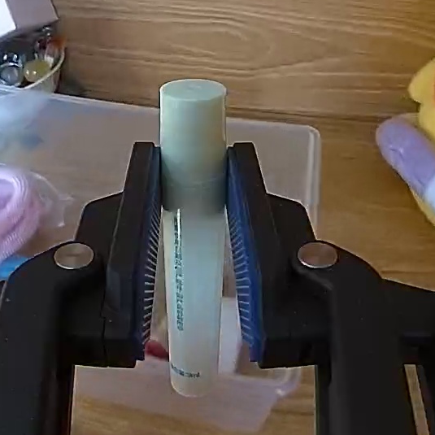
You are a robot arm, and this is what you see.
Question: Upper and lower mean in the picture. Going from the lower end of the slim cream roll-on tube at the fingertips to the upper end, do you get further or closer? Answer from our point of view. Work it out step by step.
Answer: Ends: upper x=193, y=79; lower x=195, y=395
Axis, lower to upper (right, down, forward): x=0.01, y=-0.87, z=-0.50
Result: Closer.

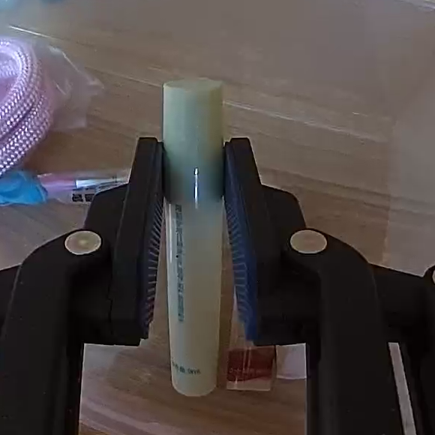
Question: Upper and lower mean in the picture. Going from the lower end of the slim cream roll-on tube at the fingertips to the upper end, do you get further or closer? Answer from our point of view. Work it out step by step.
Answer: Ends: upper x=197, y=79; lower x=193, y=395
Axis, lower to upper (right, down, forward): x=0.02, y=-0.92, z=-0.38
Result: Closer.

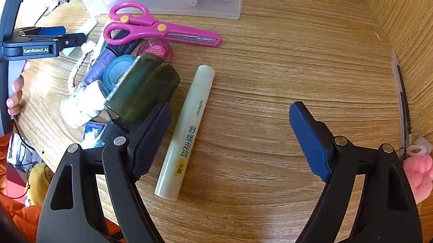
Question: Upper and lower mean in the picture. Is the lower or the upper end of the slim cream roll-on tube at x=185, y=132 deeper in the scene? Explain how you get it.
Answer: Ends: upper x=207, y=65; lower x=164, y=199
Axis, lower to upper (right, down, forward): x=0.23, y=-0.91, z=0.34
Result: The upper end.

